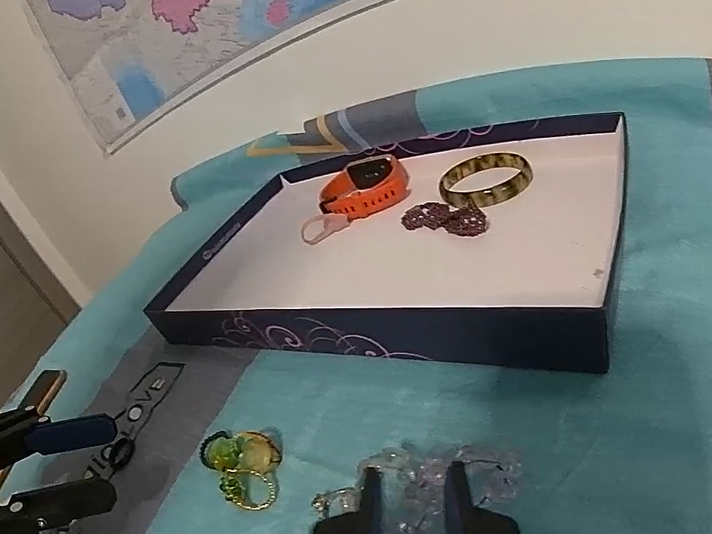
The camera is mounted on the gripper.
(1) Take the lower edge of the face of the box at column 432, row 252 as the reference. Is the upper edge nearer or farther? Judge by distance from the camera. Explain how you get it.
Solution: Normal (right, down, forward): (-0.43, -0.76, -0.50)
Result: farther
